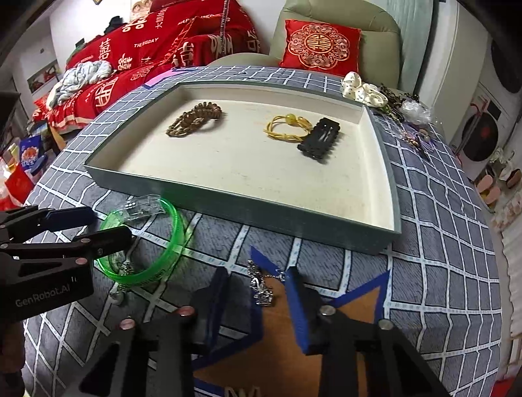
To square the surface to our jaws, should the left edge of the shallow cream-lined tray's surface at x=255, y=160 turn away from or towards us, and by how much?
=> 0 degrees
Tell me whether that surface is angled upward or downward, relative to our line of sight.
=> upward
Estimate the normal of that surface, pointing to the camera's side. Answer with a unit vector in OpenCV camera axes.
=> [0.03, -0.62, -0.78]
